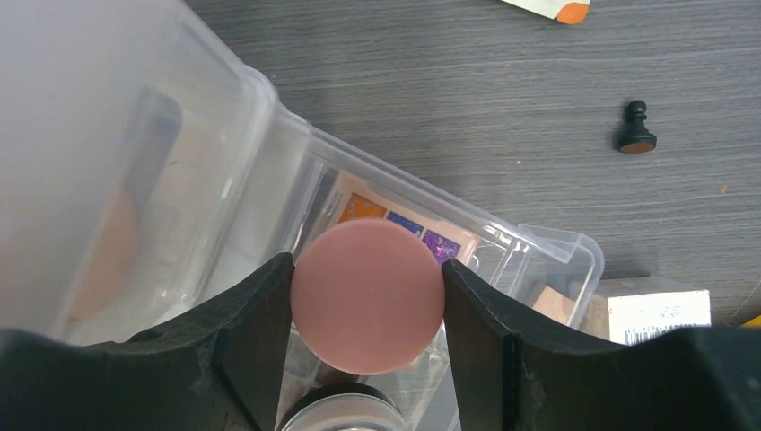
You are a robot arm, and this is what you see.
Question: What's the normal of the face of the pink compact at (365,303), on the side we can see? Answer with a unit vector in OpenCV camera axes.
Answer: x=0.02, y=-0.15, z=-0.99

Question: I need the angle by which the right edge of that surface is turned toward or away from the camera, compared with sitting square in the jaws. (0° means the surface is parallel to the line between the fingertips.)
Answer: 0 degrees.

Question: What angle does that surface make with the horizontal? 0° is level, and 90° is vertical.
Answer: 11 degrees.

